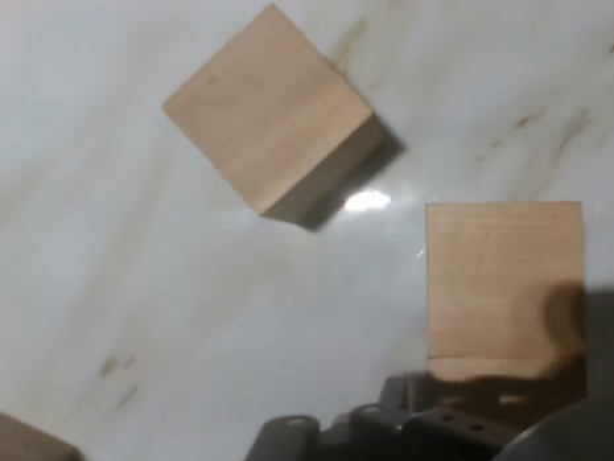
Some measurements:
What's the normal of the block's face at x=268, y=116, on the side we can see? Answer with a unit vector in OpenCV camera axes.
(-0.23, -0.03, -0.97)
